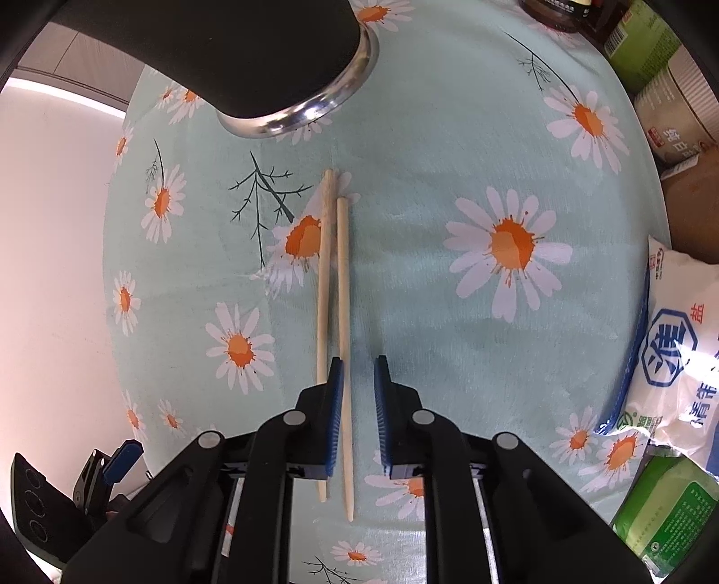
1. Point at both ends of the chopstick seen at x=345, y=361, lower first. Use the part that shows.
x=350, y=521 and x=343, y=197
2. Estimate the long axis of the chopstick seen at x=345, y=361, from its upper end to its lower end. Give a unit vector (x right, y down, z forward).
x=0.01, y=1.00, z=0.05
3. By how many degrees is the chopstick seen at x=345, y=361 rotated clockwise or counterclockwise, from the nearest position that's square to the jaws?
1° counterclockwise.
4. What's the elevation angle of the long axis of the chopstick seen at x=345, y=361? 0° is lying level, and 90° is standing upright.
1°.
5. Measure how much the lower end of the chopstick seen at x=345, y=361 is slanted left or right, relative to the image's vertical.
1° right.
